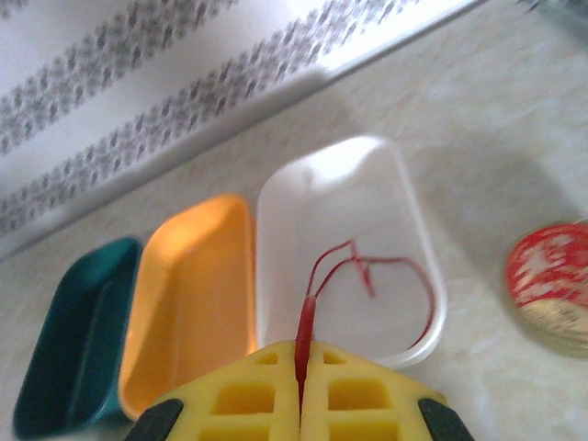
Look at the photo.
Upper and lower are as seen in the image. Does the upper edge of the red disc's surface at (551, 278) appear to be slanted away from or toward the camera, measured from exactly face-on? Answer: Away.
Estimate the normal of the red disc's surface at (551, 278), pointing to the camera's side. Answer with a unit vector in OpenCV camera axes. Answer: (-0.46, -0.51, -0.73)
